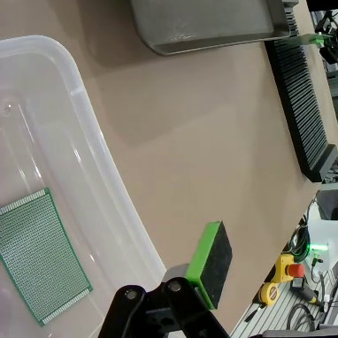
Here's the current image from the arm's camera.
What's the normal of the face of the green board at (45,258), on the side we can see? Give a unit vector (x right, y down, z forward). (0.68, -0.07, -0.73)
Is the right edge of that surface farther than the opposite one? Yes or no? Yes
